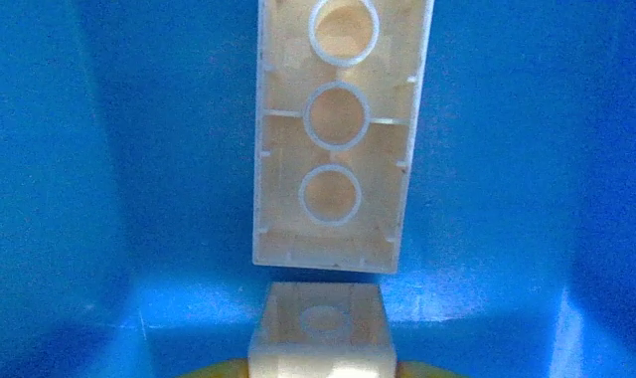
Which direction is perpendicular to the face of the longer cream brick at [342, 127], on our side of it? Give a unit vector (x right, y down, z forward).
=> (-0.02, 0.16, -0.99)
